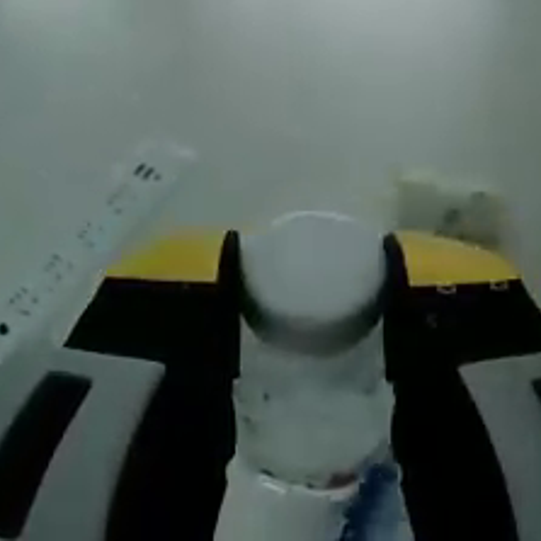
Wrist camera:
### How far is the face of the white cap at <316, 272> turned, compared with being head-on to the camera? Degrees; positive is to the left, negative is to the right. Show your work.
Normal (right, down, forward): x=-0.07, y=-0.53, z=-0.84
Result: 1

